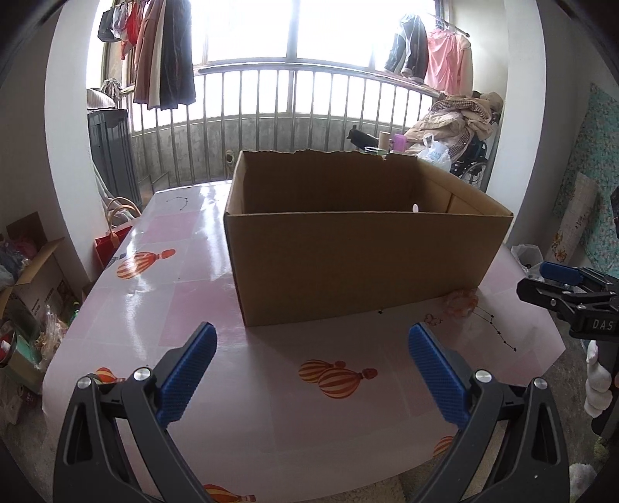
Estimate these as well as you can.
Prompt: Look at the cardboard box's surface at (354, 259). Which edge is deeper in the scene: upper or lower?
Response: Lower

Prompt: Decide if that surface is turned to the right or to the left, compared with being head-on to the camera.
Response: Right

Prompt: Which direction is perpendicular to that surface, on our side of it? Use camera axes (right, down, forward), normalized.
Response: [0.19, 0.60, -0.77]

